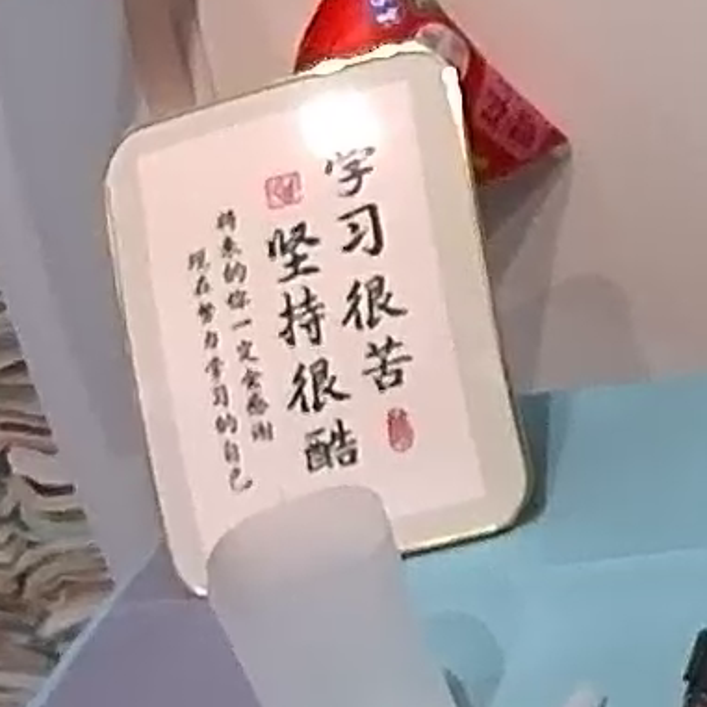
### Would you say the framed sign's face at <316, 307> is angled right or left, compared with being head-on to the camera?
Left.

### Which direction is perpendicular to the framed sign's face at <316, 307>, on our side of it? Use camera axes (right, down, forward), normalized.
[-0.24, -0.06, -0.97]

